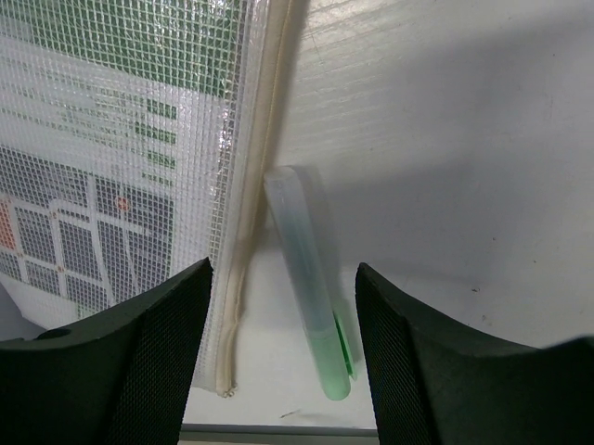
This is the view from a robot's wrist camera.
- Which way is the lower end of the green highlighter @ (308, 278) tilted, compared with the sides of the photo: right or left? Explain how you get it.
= Ends: lower (344, 398); upper (275, 168)
Result: Right
